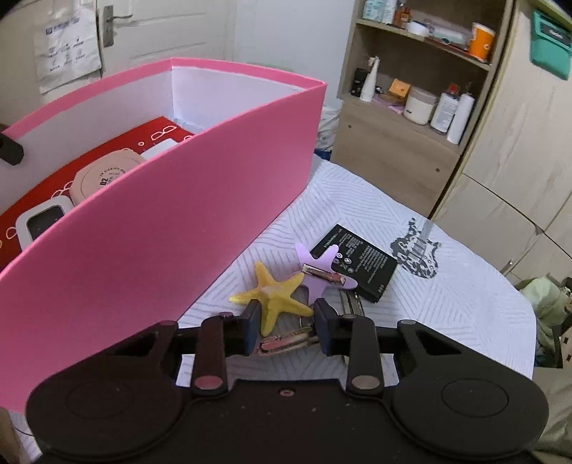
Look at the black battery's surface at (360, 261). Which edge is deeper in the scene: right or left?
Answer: the right edge
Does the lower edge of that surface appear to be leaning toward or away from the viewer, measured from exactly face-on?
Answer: toward
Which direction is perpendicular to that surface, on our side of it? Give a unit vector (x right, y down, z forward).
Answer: x=0.15, y=-0.69, z=-0.70
